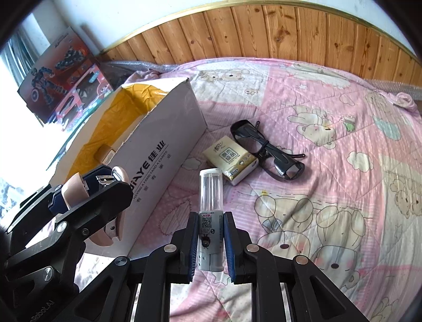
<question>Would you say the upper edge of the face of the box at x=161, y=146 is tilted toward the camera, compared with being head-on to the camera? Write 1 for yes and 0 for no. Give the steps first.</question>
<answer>Normal (right, down, forward): [0.83, 0.29, -0.47]
Result: 1</answer>
